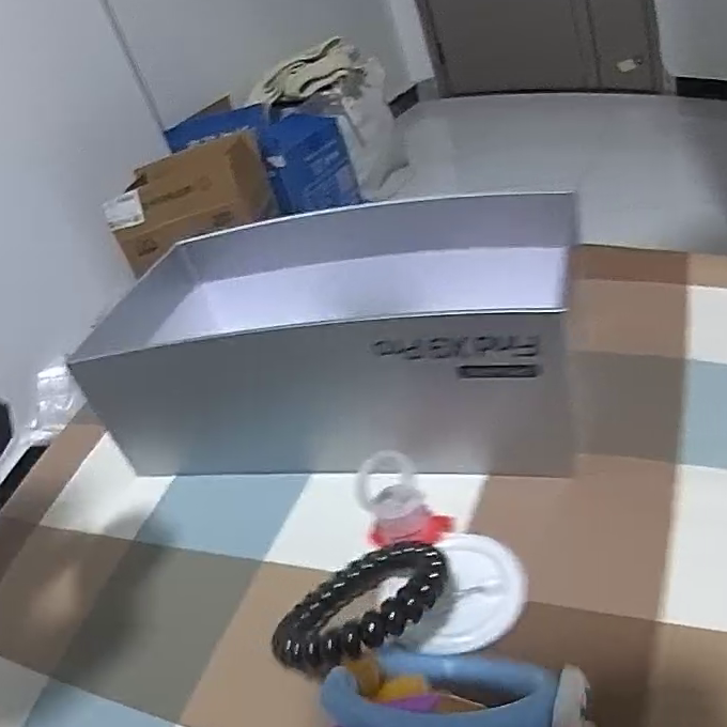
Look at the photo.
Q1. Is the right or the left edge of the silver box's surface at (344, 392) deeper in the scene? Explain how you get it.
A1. Normal (right, down, forward): x=-0.27, y=0.59, z=-0.76
Result: Left.

